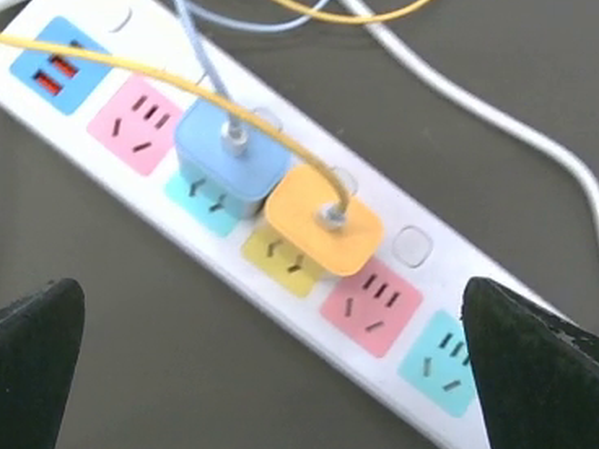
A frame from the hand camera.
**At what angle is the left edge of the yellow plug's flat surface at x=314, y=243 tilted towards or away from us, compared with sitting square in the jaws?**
5° towards

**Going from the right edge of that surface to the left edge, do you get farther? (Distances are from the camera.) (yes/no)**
No

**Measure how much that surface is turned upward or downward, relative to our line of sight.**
7° up

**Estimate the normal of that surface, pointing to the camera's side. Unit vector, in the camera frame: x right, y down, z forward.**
[0.13, -0.15, -0.98]

